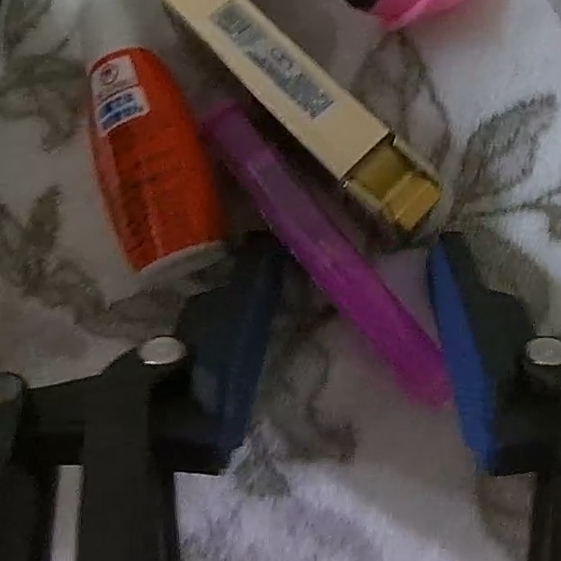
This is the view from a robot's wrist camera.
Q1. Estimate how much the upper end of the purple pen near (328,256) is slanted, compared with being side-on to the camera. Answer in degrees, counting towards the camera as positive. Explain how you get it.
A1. Ends: upper (212,108); lower (451,398)
Axis, lower to upper (right, down, forward): (-0.61, -0.78, 0.08)
Result: -4

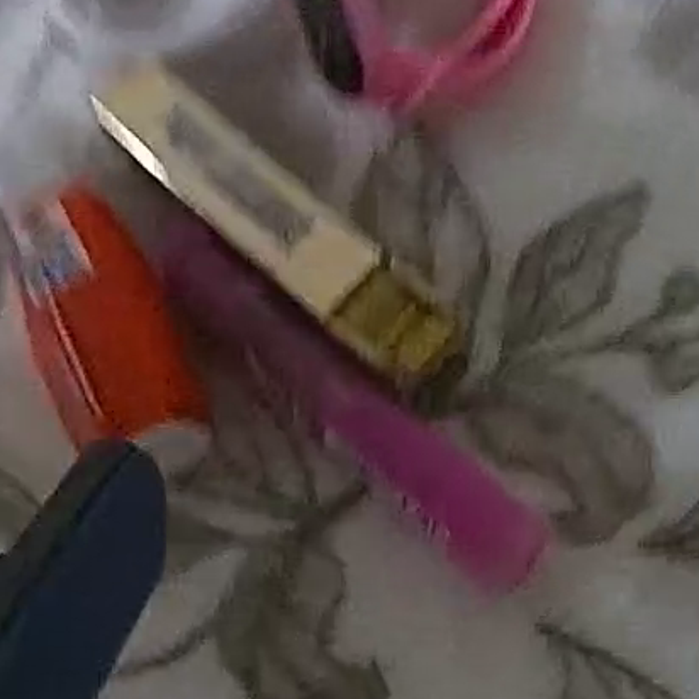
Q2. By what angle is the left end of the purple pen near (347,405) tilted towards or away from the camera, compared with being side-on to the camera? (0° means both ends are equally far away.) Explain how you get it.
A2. Ends: left (169,232); right (533,570)
Axis, right to left (right, down, forward): (-0.71, -0.66, 0.26)
Result: 14 degrees away from the camera

